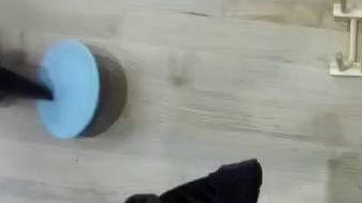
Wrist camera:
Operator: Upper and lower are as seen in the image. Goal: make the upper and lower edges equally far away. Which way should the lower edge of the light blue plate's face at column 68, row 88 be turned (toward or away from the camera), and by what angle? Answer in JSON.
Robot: {"turn": "away", "degrees": 9}
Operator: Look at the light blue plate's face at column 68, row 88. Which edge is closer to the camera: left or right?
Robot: right
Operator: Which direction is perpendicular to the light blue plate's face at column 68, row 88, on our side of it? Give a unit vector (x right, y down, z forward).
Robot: [-0.43, -0.11, -0.90]
